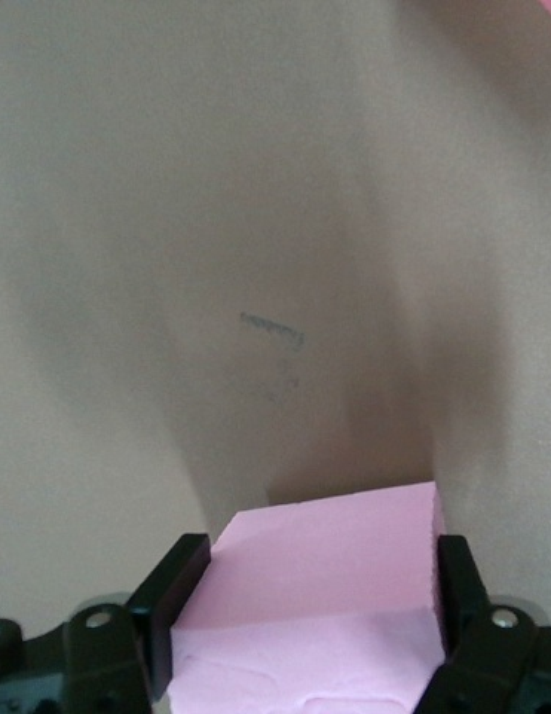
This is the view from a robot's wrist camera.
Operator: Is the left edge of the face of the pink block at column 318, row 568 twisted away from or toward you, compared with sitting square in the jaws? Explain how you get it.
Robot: Normal (right, down, forward): (-0.22, -0.96, -0.16)
Line between the fingertips: (0.99, -0.02, -0.14)
Result: Away.
